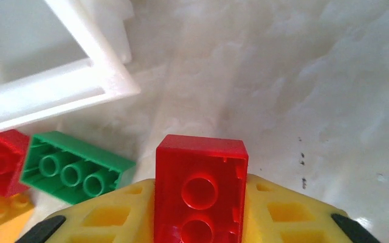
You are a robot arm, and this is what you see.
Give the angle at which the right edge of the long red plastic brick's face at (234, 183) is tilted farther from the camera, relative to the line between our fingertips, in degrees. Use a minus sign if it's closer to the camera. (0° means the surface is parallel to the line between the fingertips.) -4
